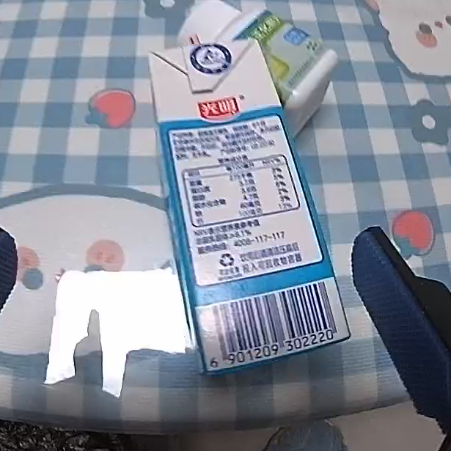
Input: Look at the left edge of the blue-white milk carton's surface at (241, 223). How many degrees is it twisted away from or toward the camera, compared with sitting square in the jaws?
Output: 1 degree toward
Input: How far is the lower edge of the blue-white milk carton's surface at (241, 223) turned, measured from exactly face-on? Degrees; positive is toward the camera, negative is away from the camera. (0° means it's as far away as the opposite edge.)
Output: 20
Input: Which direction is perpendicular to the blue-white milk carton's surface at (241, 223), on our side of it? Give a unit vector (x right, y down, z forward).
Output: x=0.09, y=-0.33, z=-0.94
